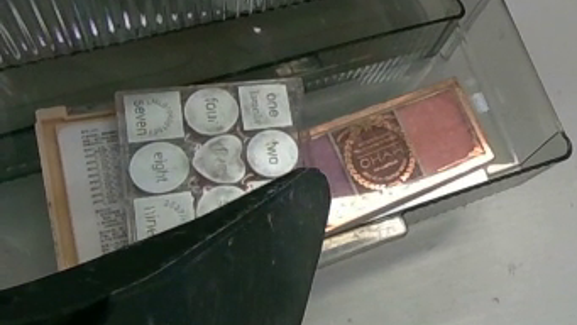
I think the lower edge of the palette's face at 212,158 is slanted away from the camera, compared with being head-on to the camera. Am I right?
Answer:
No
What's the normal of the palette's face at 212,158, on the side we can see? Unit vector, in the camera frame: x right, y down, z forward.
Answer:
[0.08, -0.22, -0.97]
